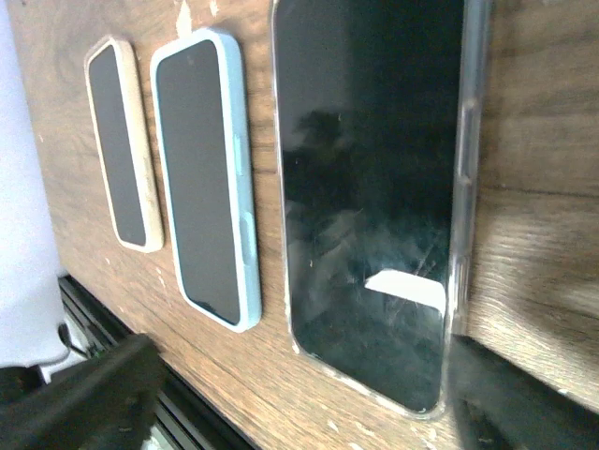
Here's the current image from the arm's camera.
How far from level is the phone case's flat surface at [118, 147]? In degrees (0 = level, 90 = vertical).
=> 1 degree.
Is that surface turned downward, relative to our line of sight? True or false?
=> True.
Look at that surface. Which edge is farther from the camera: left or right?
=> Left.
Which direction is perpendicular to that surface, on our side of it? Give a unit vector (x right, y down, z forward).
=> [-0.70, 0.20, -0.68]
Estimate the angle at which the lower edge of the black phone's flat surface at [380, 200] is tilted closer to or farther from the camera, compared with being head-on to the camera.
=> Farther by 9 degrees.
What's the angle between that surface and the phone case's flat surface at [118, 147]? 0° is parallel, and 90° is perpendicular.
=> 1 degree.
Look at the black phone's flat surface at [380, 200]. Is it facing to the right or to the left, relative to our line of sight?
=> Left.
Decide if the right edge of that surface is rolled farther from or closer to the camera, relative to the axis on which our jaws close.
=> Closer.
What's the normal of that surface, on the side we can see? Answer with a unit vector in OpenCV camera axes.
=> [-0.70, 0.19, -0.68]
